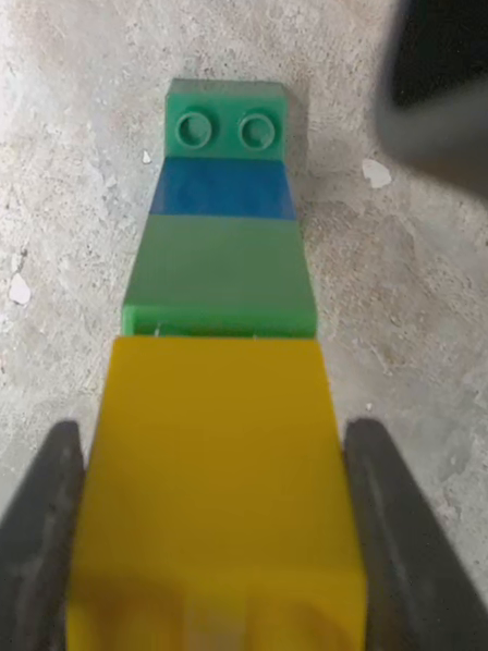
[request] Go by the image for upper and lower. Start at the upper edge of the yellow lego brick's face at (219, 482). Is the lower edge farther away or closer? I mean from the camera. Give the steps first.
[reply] Normal (right, down, forward): (0.02, -0.84, -0.54)
Result: Closer.
